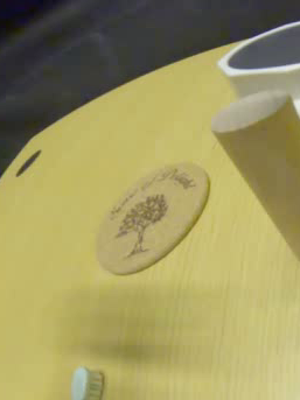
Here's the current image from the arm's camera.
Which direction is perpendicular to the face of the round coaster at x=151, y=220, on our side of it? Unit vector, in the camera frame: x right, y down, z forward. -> (-0.60, -0.55, -0.58)
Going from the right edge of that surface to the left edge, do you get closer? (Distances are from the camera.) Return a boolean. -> false
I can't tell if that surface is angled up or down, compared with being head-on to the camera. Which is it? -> up
